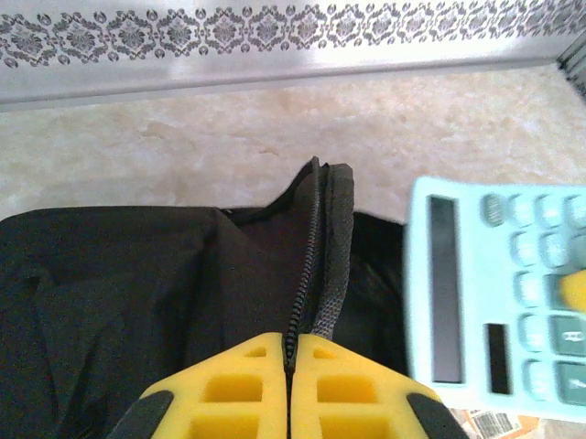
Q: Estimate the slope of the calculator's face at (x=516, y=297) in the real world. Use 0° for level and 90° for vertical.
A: 19°
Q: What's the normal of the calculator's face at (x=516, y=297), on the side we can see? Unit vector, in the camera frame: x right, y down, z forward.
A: [-0.13, -0.29, -0.95]
